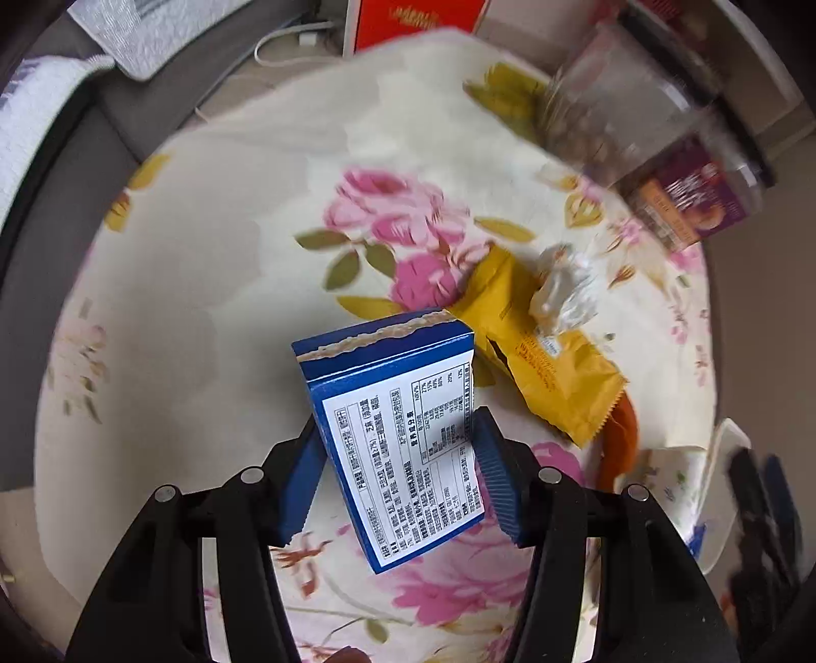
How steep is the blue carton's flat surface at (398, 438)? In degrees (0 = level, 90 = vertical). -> 23 degrees
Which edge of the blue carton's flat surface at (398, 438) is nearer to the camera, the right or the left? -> Left
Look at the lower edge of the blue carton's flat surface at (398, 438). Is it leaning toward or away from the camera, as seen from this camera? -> Away
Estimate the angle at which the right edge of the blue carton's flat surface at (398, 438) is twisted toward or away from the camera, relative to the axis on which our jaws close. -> Away by 25 degrees
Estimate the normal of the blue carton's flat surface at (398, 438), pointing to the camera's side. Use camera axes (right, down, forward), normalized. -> [0.46, 0.11, -0.88]
